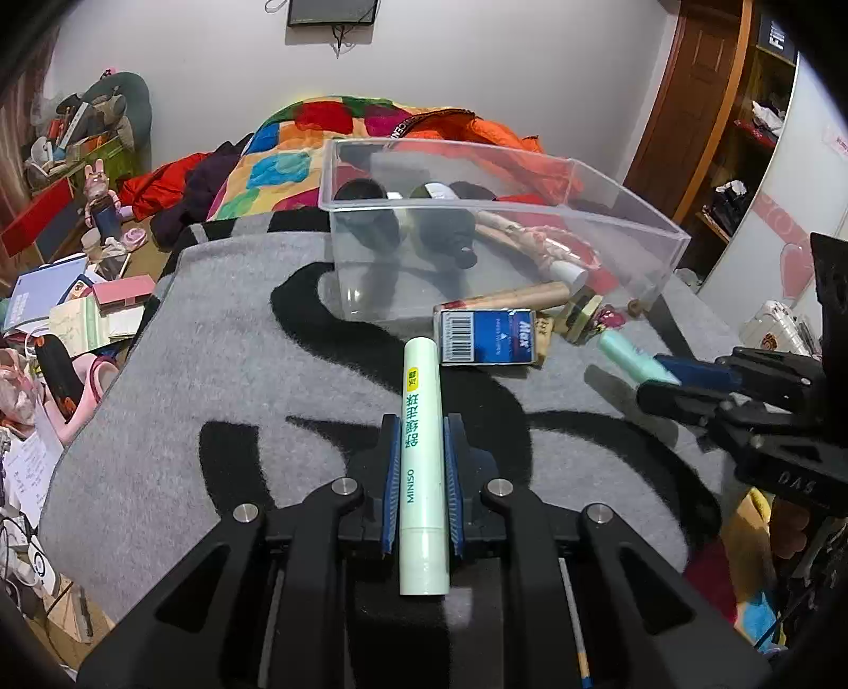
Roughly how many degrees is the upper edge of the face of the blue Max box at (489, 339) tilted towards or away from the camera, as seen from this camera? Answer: 7° away
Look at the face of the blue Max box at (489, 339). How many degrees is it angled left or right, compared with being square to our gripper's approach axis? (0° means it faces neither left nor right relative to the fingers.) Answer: 3° left
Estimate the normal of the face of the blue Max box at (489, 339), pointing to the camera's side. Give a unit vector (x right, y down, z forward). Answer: (-0.04, -0.10, -0.99)
